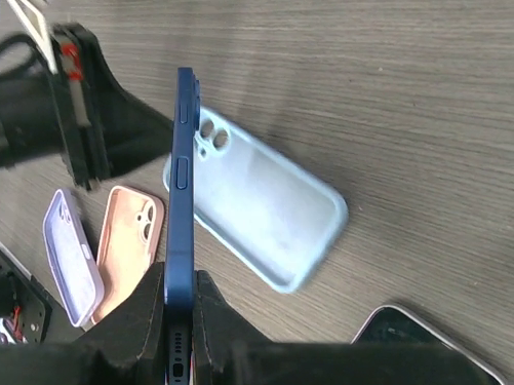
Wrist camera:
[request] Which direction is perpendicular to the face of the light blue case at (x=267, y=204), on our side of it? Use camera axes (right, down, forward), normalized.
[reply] (-0.56, -0.07, -0.83)
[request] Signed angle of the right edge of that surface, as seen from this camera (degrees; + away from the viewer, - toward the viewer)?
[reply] -33
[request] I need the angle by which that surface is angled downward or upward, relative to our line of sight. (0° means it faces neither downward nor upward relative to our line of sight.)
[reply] 3 degrees up
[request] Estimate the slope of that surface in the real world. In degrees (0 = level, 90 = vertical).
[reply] 0 degrees
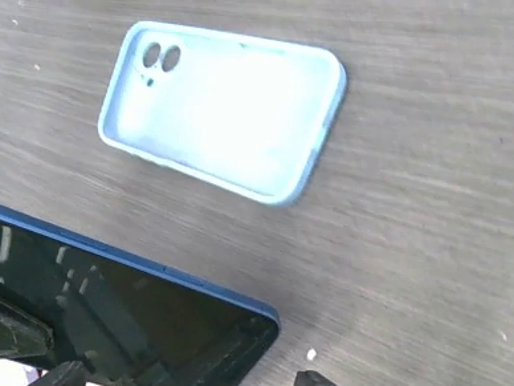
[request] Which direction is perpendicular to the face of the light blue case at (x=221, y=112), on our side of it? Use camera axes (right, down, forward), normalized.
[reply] (-0.49, -0.24, -0.84)
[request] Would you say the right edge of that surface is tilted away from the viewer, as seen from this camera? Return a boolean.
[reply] false
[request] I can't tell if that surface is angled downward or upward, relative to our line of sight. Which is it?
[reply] up
